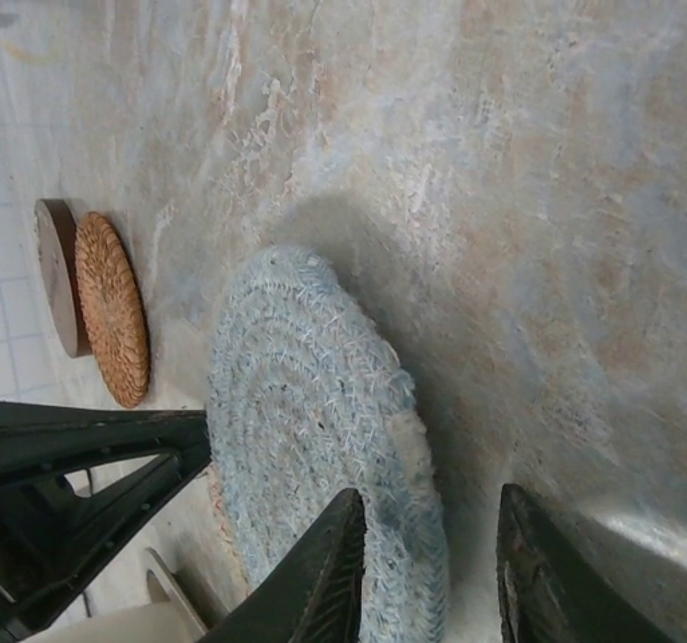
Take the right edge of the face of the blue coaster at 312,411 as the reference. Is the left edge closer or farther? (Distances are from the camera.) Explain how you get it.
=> Normal (right, down, forward): x=-0.84, y=0.08, z=-0.54
Result: Farther
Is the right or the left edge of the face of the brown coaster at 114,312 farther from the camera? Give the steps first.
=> Normal (right, down, forward): x=-0.80, y=0.18, z=-0.56
Result: Left
